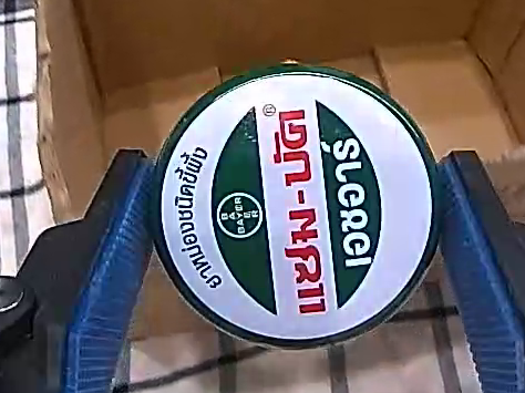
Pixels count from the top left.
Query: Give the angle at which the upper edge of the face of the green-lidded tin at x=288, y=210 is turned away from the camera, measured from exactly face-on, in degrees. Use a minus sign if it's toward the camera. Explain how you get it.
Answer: Normal (right, down, forward): [-0.05, 0.05, -1.00]
Result: -4
